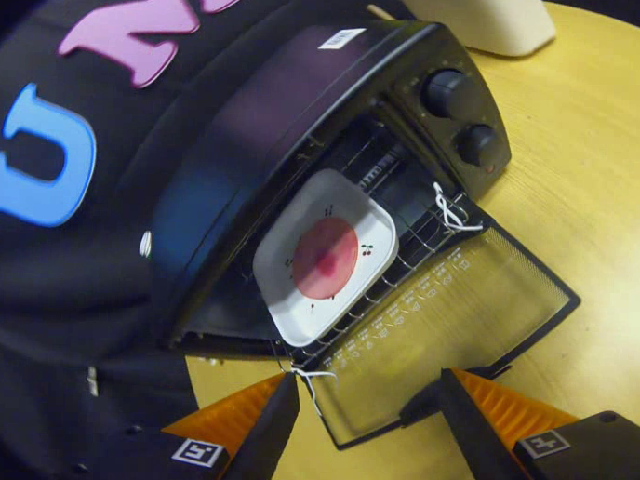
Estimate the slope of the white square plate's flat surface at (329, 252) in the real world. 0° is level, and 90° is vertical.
3°

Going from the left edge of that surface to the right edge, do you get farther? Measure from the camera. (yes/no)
no

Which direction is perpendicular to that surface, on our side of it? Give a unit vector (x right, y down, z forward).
x=-0.67, y=-0.23, z=-0.71

